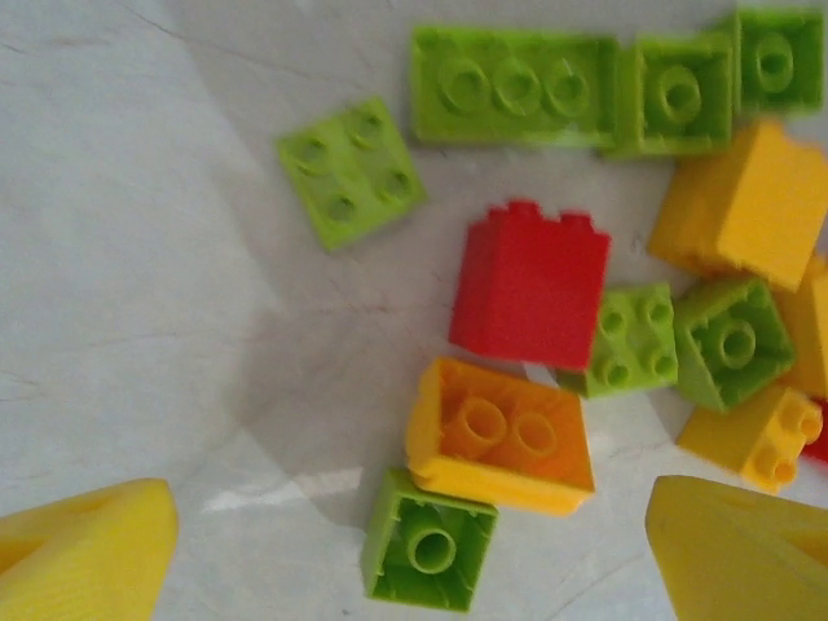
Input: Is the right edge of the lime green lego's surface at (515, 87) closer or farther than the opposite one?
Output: farther
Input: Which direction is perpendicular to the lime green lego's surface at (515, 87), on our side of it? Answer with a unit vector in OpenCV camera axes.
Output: (0.21, 0.11, -0.97)
